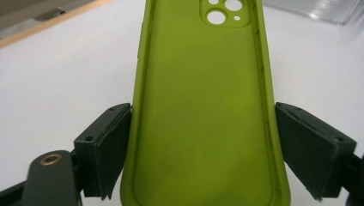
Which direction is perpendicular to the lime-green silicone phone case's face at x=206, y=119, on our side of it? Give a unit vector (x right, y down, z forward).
(-0.02, -0.35, -0.94)
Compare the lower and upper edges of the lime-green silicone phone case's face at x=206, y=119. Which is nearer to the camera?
the lower edge
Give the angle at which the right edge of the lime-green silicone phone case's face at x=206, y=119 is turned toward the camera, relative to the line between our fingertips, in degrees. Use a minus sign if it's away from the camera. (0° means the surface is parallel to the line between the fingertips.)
1
